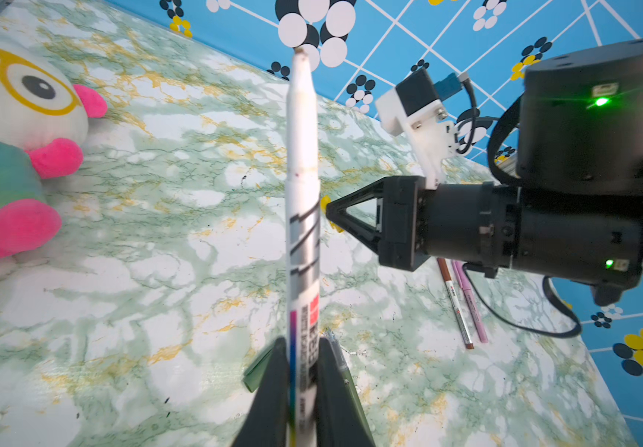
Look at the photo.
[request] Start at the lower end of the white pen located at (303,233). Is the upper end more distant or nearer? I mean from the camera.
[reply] Nearer.
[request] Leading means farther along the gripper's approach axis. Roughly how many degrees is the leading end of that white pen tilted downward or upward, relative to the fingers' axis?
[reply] 72° up.
